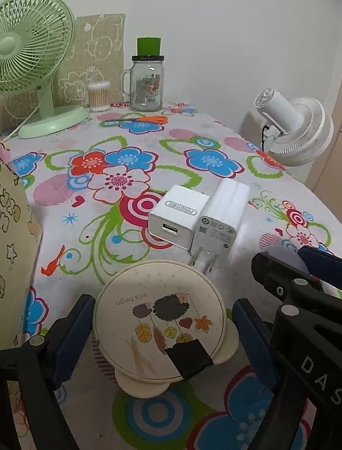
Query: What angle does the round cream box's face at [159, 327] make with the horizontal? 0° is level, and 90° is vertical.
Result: 2 degrees.
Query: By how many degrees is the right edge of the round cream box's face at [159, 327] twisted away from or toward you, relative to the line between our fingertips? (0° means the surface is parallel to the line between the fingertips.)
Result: 0 degrees.
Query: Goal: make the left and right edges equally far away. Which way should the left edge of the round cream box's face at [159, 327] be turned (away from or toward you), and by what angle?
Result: 0 degrees.
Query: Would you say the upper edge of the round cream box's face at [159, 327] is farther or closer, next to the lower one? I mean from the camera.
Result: Farther.
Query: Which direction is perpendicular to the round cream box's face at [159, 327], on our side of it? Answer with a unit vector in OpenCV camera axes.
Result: (0.04, -0.70, -0.72)
